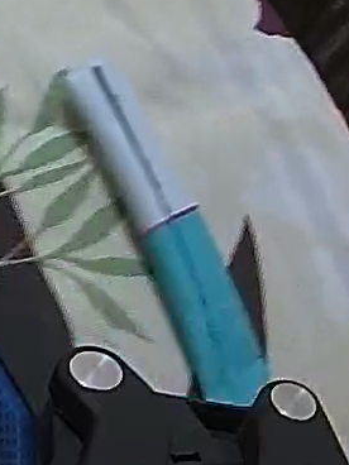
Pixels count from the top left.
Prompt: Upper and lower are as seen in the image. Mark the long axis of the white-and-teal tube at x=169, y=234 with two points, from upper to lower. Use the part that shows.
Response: x=78, y=63 and x=242, y=410

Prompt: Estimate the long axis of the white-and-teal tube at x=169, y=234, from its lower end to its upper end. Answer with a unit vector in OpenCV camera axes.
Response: x=-0.49, y=-0.87, z=0.06

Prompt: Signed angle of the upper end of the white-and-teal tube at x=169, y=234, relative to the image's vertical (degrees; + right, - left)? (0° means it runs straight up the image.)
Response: -25

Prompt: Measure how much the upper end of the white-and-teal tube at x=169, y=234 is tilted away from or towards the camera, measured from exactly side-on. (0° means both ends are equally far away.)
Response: 4° away

